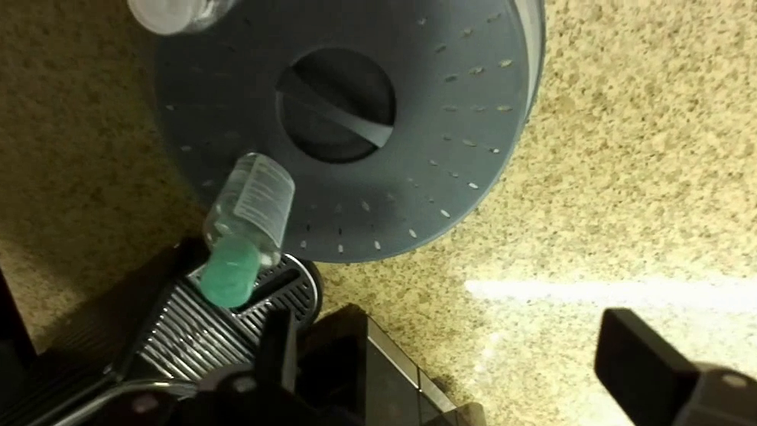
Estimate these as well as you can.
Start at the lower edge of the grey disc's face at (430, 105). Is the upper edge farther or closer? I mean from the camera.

Closer.

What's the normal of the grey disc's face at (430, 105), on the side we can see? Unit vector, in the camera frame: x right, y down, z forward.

[0.00, 0.47, -0.88]

